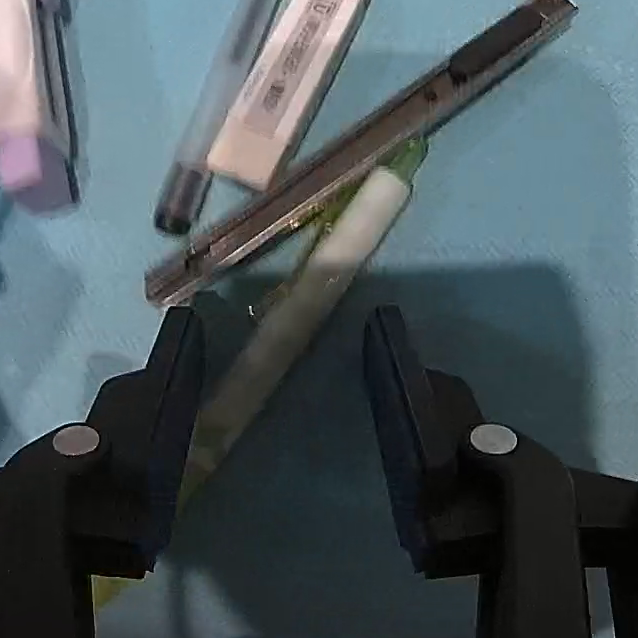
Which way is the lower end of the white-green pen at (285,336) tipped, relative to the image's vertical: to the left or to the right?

To the left

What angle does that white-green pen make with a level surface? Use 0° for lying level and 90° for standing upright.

3°

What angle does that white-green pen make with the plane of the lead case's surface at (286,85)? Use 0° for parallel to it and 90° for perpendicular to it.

3°

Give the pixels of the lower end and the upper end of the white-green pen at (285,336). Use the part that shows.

(165,496) and (399,170)

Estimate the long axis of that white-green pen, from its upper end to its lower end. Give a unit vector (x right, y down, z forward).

(-0.57, 0.82, -0.03)

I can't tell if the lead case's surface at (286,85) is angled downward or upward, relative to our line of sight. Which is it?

Upward

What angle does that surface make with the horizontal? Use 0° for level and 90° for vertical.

2°

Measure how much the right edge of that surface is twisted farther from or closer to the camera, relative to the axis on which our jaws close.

4° closer to the camera

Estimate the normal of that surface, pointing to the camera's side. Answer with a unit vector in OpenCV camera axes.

(-0.01, -0.11, -0.99)

